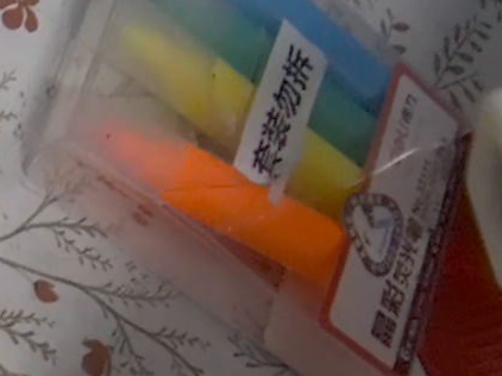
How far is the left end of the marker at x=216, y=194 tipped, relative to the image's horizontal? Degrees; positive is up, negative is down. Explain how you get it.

Ends: left x=97, y=128; right x=345, y=266
Result: 29

